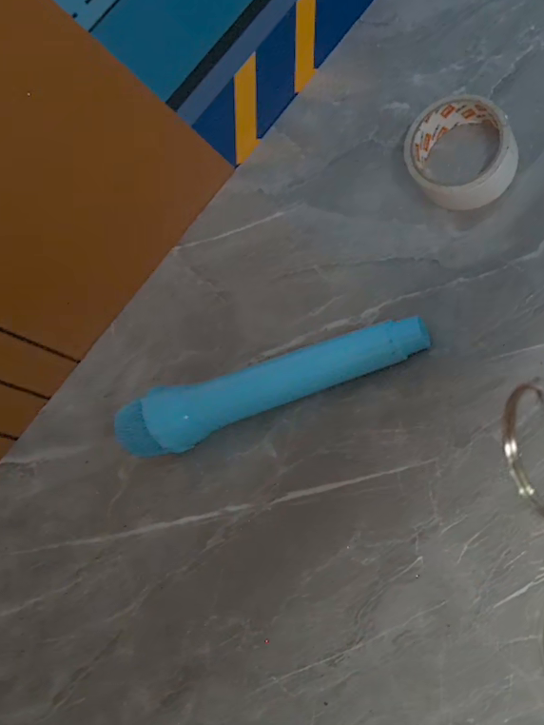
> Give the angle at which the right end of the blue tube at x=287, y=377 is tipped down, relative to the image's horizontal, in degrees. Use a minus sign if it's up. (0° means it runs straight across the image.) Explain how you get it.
Ends: right x=425, y=327; left x=118, y=439
Result: -20
